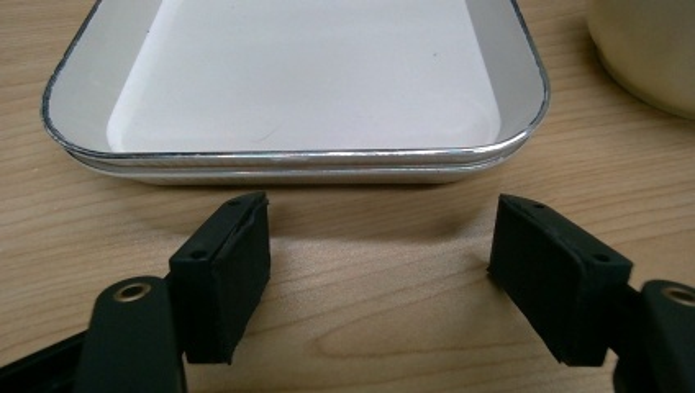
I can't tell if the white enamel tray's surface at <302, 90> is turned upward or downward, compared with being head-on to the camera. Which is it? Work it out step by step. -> Normal (right, down, forward): [-0.01, -0.49, -0.87]
Result: Upward.
